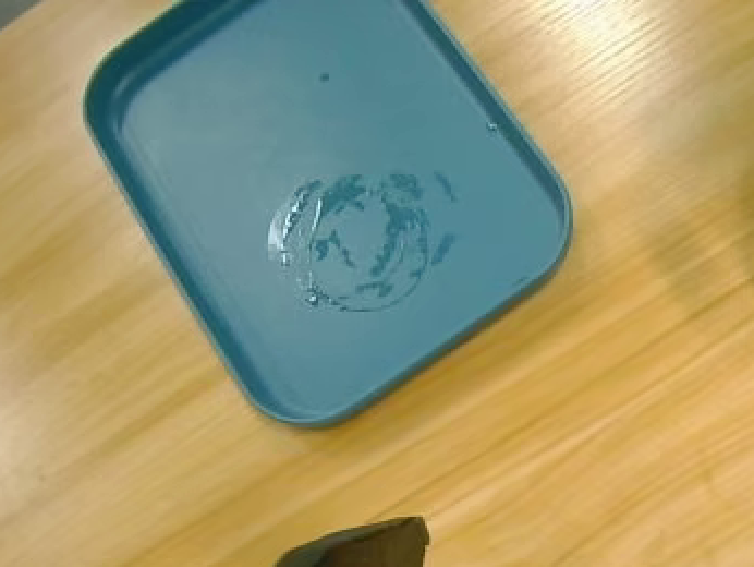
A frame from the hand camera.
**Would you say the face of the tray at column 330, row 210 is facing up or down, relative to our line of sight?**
up

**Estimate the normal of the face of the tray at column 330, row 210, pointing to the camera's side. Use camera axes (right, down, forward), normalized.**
(-0.43, -0.45, -0.78)

